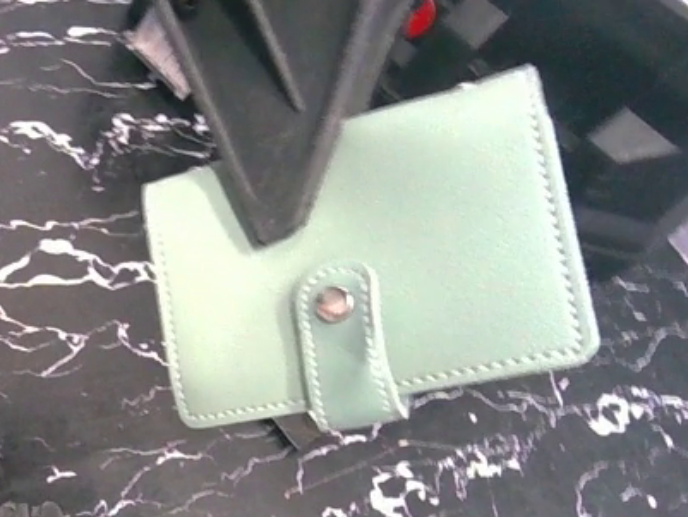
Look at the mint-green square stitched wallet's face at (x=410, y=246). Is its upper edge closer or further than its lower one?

Further

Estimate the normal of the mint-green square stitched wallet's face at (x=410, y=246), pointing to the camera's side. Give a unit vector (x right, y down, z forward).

x=-0.15, y=-0.25, z=-0.96

